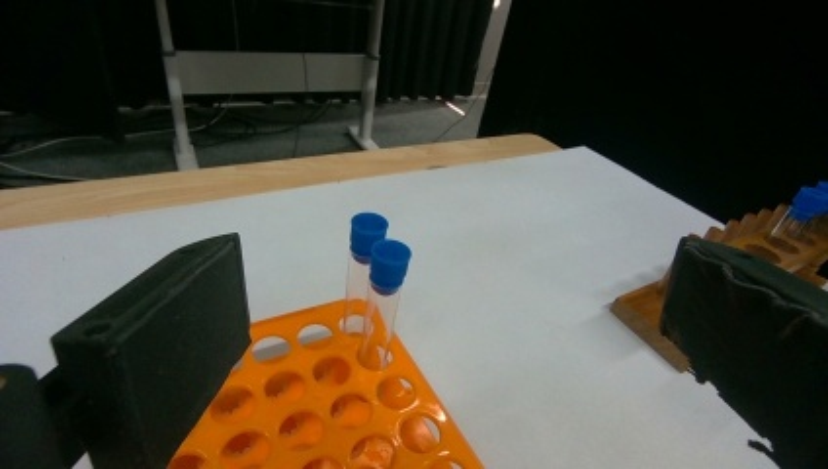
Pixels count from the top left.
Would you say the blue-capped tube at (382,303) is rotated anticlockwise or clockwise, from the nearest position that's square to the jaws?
clockwise
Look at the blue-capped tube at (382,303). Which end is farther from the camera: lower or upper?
lower
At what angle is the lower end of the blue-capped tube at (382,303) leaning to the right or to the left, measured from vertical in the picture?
left by 9 deg
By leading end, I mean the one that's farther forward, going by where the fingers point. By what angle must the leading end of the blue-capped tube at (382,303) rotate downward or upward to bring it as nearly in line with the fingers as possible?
turn it up by 71 deg
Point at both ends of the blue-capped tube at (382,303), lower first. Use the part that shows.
(372,368) and (392,240)
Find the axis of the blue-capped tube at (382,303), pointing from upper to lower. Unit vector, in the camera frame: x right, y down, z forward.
x=-0.15, y=0.79, z=0.59
